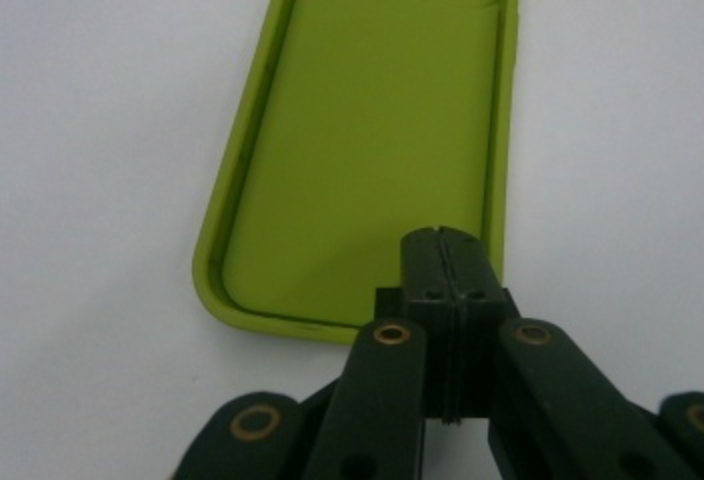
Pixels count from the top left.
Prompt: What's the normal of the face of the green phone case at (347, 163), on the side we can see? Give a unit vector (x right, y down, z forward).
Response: (-0.05, -0.28, -0.96)

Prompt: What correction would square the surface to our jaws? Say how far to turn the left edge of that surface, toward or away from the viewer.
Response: turn it away from the viewer by 2 degrees

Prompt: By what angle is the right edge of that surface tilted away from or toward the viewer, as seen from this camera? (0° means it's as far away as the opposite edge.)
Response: toward the viewer by 4 degrees

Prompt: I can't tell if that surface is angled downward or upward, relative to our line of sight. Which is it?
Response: upward

